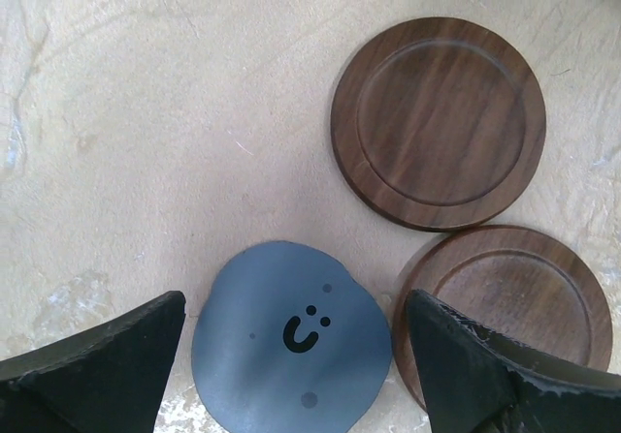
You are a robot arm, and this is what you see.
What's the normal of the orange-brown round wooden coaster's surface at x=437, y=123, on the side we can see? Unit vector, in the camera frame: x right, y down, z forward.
x=-0.01, y=-0.07, z=-1.00
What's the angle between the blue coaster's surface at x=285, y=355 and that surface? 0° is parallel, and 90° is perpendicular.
1 deg
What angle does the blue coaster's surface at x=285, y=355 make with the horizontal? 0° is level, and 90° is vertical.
1 deg
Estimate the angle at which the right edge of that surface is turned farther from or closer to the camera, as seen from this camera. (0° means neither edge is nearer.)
5 deg closer
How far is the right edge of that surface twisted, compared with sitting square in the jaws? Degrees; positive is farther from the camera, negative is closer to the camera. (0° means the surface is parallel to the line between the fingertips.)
-1
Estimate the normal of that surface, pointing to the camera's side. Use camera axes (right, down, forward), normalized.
x=-0.02, y=-0.06, z=-1.00
